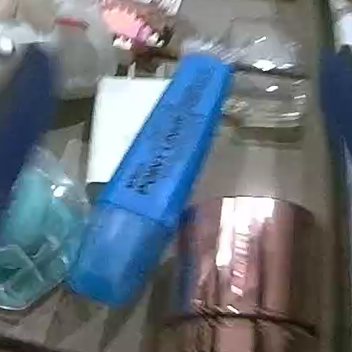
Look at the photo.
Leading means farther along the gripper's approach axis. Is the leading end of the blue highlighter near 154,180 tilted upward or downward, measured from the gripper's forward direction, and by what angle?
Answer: up by 18°
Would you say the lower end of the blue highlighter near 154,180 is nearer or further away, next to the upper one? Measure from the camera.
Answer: nearer
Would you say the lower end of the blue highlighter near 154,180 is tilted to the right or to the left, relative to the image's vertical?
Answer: left
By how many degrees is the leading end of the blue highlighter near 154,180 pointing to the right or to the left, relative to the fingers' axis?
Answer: right by 22°
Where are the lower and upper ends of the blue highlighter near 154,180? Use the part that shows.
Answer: 90,299 and 214,56
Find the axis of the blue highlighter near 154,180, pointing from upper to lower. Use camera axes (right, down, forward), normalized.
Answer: [-0.37, 0.82, -0.44]
